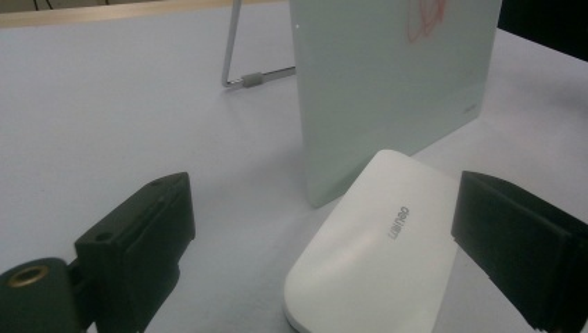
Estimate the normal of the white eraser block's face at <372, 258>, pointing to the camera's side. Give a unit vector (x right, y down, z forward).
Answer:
(0.13, -0.70, -0.70)
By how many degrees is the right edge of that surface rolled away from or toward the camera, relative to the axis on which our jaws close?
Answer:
7 degrees away
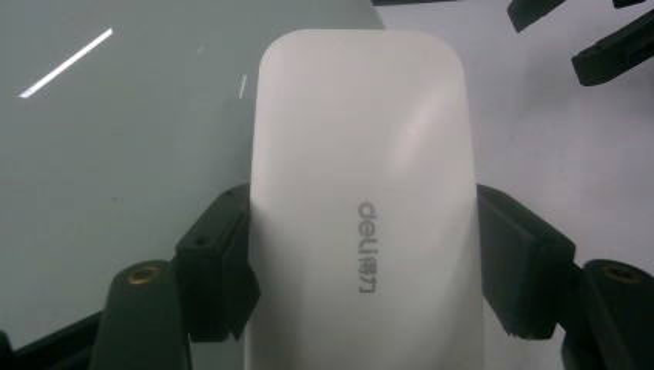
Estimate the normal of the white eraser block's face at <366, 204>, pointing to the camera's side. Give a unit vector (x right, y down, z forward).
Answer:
(0.00, -0.17, -0.98)
